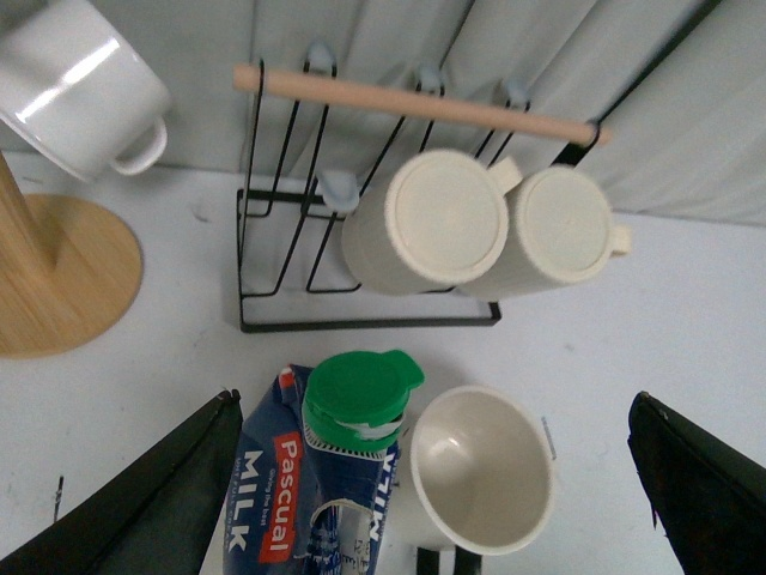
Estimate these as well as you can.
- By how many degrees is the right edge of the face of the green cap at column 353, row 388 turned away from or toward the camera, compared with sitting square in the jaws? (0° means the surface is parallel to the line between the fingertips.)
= 3° away
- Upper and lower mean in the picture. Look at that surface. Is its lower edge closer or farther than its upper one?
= Closer
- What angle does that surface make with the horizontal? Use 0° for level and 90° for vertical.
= 24°
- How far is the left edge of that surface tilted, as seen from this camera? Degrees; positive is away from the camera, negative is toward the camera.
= -2
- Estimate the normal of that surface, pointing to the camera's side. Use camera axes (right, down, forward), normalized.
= x=0.07, y=-0.76, z=-0.65
